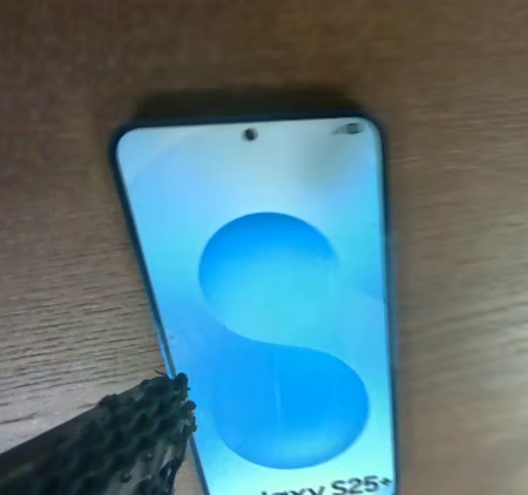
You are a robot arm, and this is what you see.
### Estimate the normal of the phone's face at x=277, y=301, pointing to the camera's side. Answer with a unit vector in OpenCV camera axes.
[-0.11, 0.36, -0.93]

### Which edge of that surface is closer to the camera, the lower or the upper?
Upper

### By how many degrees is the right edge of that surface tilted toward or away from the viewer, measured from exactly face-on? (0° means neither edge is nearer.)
5° toward

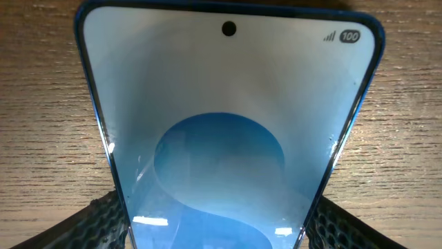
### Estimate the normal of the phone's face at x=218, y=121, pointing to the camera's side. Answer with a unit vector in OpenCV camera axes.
[-0.01, 0.49, -0.87]

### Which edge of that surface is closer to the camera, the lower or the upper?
Upper

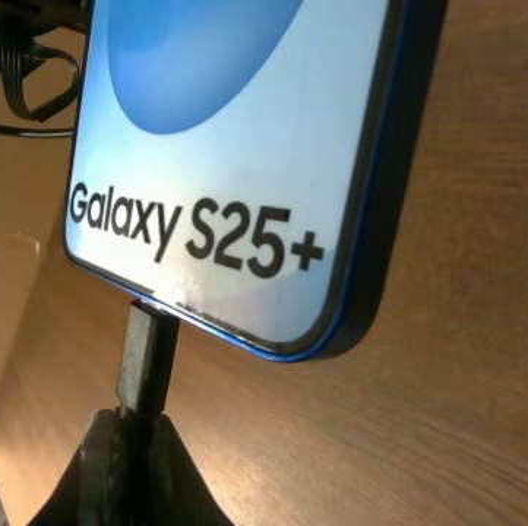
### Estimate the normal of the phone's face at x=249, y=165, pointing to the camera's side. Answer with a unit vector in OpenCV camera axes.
[-0.63, -0.08, -0.77]

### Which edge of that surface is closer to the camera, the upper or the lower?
Lower

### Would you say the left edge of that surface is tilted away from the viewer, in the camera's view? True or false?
True

